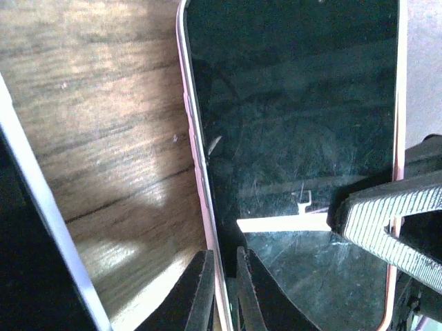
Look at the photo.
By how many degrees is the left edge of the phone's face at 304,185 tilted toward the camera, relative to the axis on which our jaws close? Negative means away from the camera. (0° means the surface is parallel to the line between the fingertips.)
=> 7
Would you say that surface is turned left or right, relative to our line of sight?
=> right
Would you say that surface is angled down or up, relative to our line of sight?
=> down
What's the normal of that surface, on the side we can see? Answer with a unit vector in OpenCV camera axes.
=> [0.11, 0.19, -0.98]
